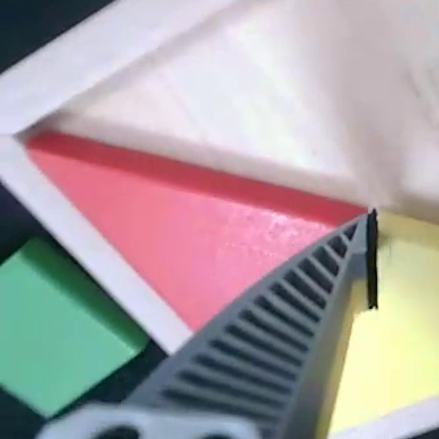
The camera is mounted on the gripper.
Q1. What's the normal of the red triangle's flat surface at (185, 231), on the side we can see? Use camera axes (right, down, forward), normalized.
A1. (-0.26, 0.52, -0.81)

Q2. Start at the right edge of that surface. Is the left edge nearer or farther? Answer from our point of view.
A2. farther

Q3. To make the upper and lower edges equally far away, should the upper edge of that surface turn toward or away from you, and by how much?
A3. turn it away from me by 34 degrees

